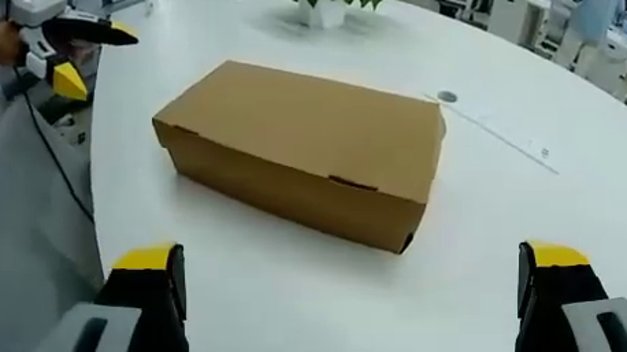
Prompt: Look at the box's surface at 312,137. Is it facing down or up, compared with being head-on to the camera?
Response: up

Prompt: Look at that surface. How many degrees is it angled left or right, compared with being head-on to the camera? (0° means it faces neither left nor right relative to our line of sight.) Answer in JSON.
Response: {"direction": "left", "degrees": 2}

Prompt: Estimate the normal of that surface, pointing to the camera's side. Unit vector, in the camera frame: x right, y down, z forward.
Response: (-0.02, -0.68, -0.73)

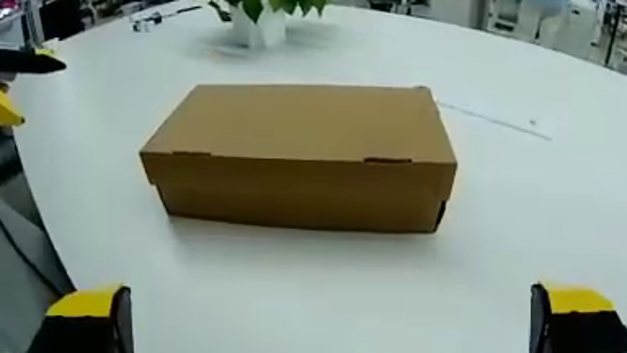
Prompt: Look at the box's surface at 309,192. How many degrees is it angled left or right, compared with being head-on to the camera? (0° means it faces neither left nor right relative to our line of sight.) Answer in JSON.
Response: {"direction": "left", "degrees": 10}

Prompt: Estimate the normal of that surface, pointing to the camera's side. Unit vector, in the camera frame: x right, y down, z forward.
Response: (-0.12, 0.66, -0.74)

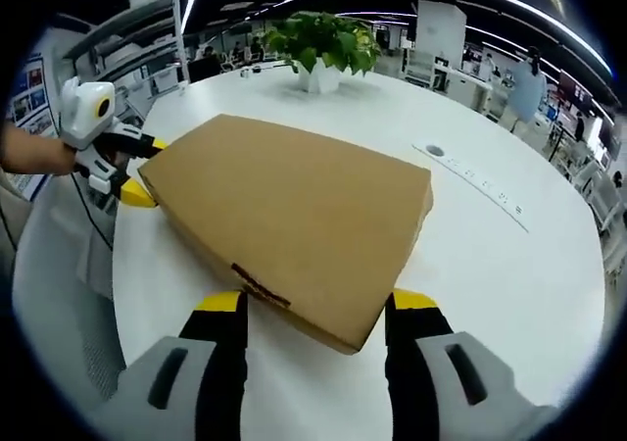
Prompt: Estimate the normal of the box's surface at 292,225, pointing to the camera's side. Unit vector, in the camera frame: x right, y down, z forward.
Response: (-0.07, -0.62, -0.79)

